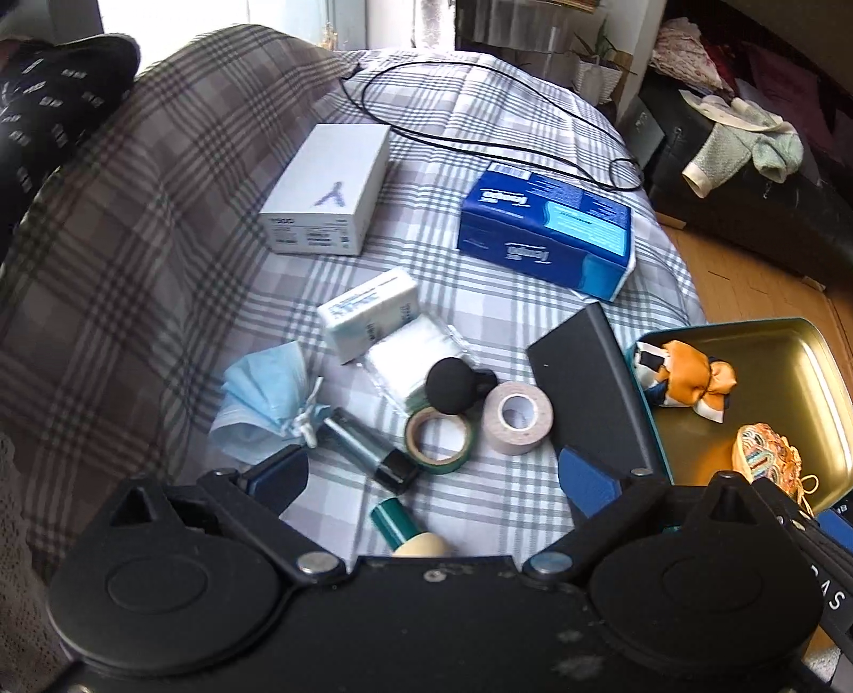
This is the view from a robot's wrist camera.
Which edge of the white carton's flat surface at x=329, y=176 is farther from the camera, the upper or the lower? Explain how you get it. Normal (right, down, forward): [0.03, -0.53, -0.85]
Result: the upper edge
